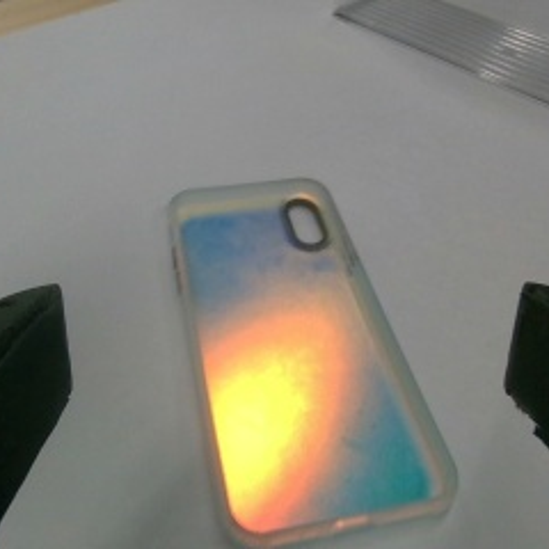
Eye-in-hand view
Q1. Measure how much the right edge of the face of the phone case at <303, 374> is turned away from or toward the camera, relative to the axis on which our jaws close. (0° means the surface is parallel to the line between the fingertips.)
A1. Away by 4 degrees.

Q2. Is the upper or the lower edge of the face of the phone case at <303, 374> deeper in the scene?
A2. Upper.

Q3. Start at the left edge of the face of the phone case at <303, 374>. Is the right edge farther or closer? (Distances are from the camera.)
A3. Farther.

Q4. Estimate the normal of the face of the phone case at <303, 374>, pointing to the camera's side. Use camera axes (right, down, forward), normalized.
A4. [0.12, -0.63, -0.77]

